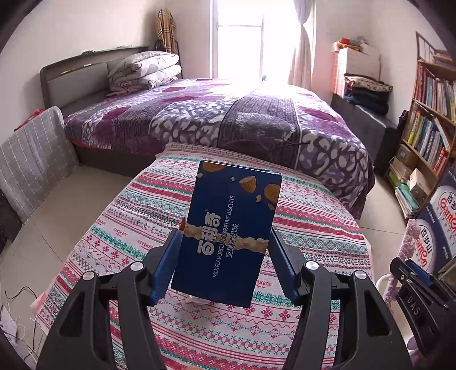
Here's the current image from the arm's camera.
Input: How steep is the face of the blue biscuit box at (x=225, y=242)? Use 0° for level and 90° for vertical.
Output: 38°
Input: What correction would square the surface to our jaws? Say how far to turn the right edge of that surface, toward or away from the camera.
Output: Turn it 6° away from the camera
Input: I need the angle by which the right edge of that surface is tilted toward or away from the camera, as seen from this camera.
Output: 5° toward the camera
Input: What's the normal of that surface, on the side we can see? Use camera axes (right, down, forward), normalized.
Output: x=-0.08, y=-0.19, z=-0.98
